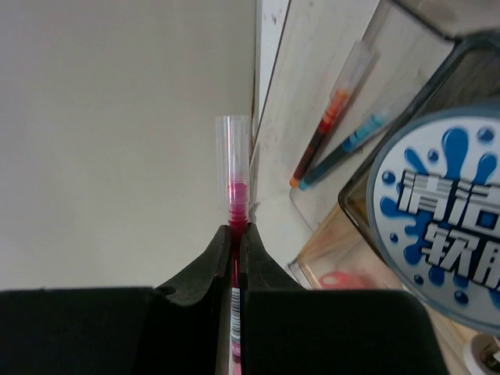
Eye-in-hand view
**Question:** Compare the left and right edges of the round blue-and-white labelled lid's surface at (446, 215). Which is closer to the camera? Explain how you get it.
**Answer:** Normal (right, down, forward): x=-0.86, y=0.24, z=-0.44
Result: the right edge

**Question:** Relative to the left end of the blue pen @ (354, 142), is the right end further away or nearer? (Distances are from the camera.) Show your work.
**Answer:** Ends: right (417, 88); left (299, 188)
Axis, left to right (right, down, forward): x=0.29, y=-0.37, z=-0.88
Result: nearer

